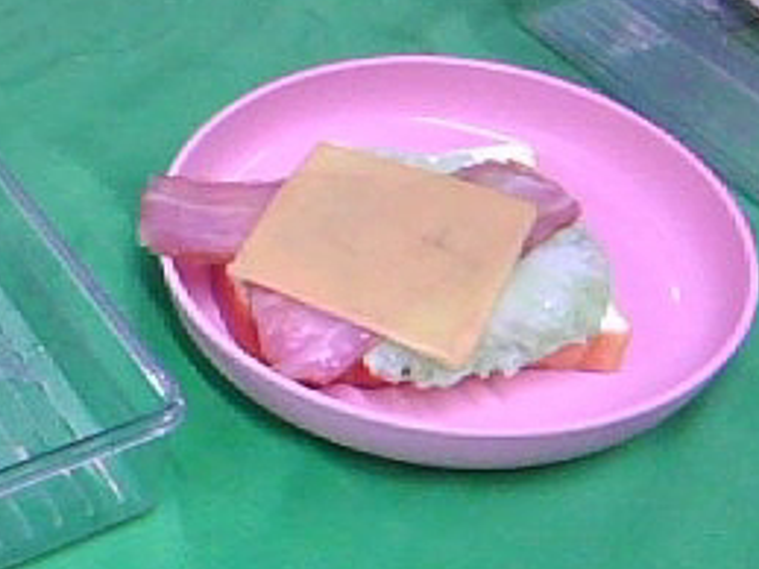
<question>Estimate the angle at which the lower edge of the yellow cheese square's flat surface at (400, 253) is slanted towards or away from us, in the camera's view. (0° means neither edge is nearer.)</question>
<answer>39° towards</answer>
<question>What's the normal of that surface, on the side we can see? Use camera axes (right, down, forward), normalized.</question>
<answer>(0.11, -0.62, -0.78)</answer>
